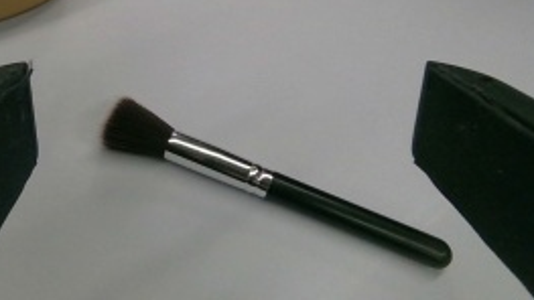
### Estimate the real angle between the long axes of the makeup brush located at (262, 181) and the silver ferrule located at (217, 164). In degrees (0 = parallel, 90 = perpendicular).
1°

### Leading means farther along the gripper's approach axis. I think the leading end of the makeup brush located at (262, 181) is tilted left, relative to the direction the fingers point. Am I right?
yes

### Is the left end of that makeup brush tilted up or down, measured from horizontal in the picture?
up

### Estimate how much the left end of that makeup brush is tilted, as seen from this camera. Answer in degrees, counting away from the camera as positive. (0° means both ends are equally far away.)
-6

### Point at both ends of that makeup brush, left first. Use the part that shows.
(108, 119) and (451, 257)

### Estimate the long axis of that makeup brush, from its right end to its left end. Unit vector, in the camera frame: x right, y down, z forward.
x=-0.93, y=-0.35, z=-0.07

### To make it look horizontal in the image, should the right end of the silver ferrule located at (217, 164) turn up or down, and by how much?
turn it 22° up

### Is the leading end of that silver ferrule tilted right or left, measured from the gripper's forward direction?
left

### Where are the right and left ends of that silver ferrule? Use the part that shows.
(269, 185) and (167, 144)

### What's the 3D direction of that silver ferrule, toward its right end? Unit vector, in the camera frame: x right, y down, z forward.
x=0.93, y=0.35, z=0.09

